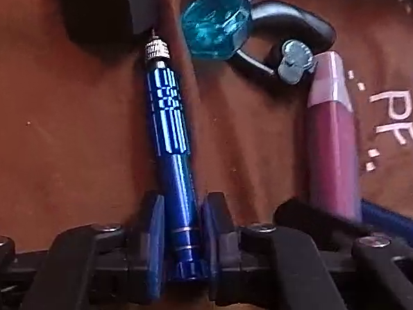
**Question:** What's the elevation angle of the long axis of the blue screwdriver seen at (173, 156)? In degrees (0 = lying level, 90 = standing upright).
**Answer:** 16°

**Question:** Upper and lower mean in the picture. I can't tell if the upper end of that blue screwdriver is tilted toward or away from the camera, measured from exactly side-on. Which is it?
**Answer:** away from the camera

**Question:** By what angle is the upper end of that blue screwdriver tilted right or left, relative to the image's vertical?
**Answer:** left by 8°

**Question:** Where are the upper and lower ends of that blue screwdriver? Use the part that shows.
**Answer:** (156, 32) and (190, 280)

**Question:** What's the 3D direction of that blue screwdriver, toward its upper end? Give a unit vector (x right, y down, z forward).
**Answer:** (-0.15, -0.84, 0.52)

